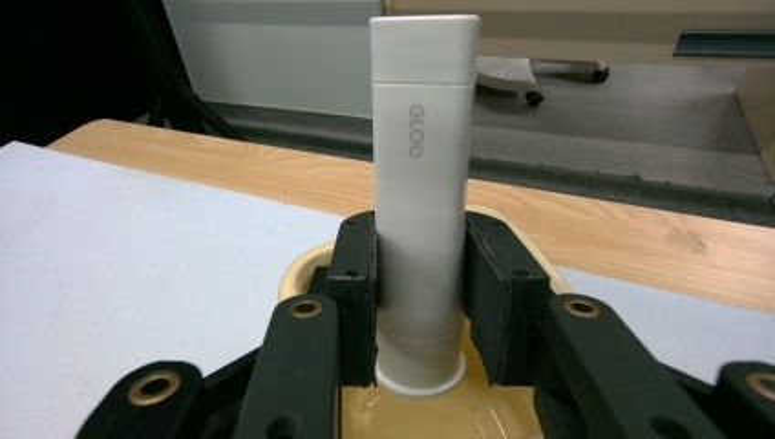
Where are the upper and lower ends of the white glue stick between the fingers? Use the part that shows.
column 423, row 15 and column 422, row 396
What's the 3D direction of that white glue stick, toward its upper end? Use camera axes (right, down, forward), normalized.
(-0.03, -0.94, -0.33)
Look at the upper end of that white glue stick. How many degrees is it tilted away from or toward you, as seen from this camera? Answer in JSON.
{"direction": "toward", "degrees": 22}
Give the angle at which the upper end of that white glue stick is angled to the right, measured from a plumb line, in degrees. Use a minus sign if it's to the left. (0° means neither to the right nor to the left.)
5
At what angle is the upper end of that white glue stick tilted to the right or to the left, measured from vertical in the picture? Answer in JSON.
{"direction": "none", "degrees": 0}
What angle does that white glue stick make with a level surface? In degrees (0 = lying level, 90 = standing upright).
65°.
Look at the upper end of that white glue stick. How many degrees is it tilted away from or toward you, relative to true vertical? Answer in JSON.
{"direction": "away", "degrees": 24}
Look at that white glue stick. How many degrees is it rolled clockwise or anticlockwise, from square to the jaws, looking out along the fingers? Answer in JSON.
{"direction": "anticlockwise", "degrees": 2}
